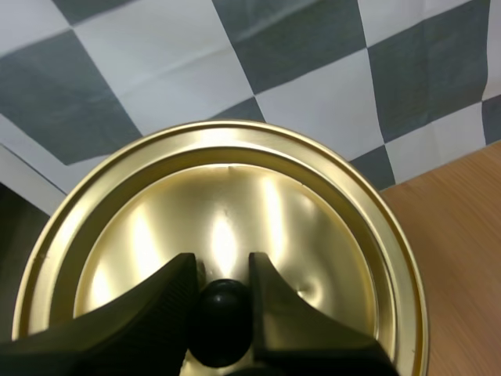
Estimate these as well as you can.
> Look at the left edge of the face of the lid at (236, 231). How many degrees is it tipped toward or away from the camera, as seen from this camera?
3 degrees away
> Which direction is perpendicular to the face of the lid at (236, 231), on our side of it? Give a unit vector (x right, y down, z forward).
[-0.01, -0.20, -0.98]
